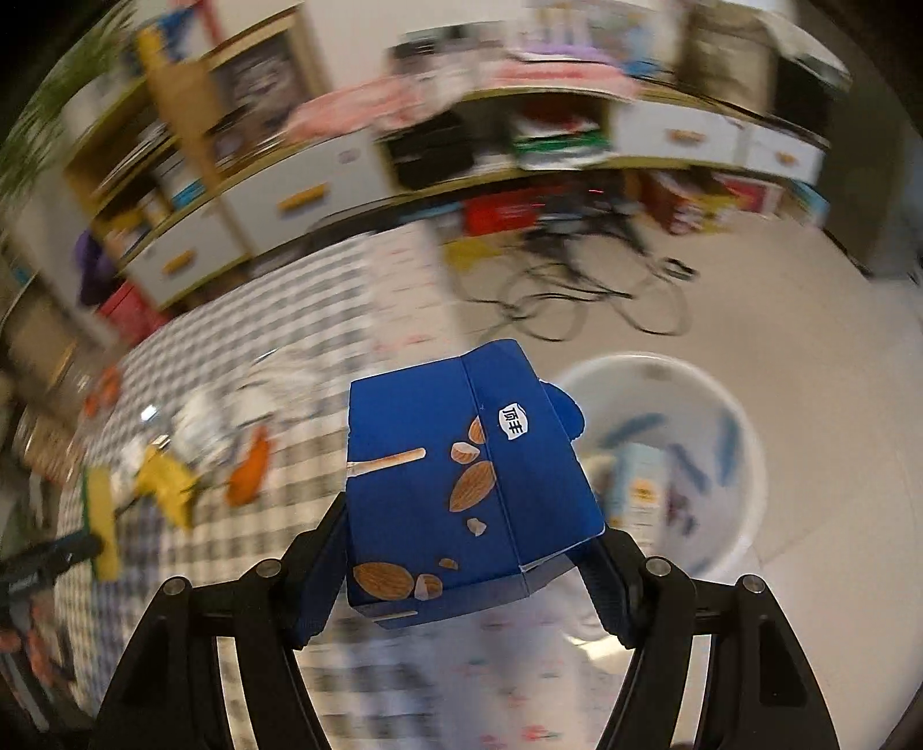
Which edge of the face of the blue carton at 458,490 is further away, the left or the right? The left edge
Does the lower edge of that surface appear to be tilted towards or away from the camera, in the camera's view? Towards the camera
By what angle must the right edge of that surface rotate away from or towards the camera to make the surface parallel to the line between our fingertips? Turn it away from the camera by 10°
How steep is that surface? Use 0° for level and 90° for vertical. 7°
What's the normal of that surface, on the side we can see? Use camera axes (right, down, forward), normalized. (-0.17, -0.68, -0.72)
